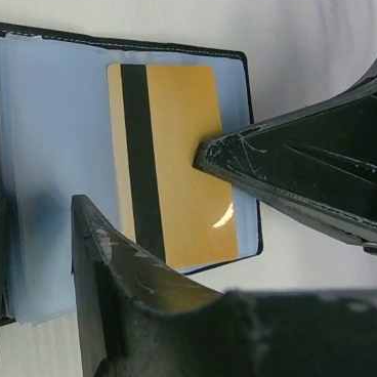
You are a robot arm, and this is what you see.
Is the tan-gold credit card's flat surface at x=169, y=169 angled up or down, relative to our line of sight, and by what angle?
up by 2 deg
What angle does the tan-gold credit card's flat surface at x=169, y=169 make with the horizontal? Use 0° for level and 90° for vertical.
1 deg
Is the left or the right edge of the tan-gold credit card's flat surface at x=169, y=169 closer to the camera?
left
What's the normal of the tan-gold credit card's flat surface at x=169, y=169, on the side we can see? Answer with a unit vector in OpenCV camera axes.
[0.74, 0.01, -0.67]
